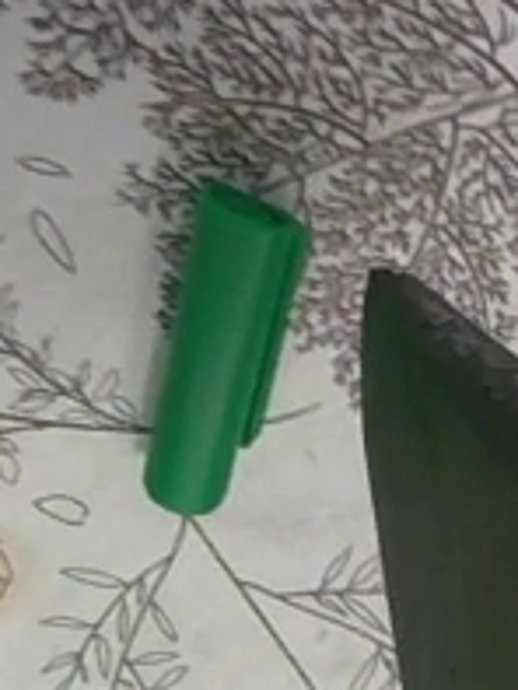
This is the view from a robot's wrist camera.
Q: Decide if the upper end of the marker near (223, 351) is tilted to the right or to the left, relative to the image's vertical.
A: right
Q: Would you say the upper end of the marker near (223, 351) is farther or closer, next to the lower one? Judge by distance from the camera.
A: closer
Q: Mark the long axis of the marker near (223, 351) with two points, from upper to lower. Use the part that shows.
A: (263, 193) and (181, 513)
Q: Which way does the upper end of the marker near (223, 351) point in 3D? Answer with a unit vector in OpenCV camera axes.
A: (0.23, -0.86, -0.46)
